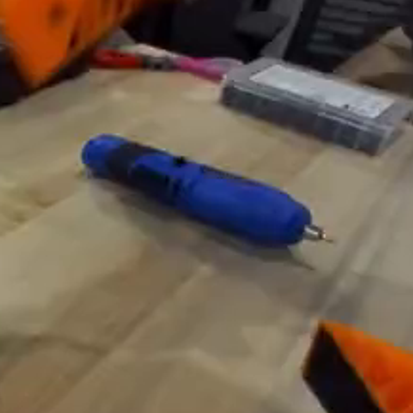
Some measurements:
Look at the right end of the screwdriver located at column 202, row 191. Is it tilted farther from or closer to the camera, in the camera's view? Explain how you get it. Ends: right column 329, row 241; left column 84, row 145
Axis, left to right (right, down, forward): (0.86, 0.38, -0.34)
Result: closer to the camera
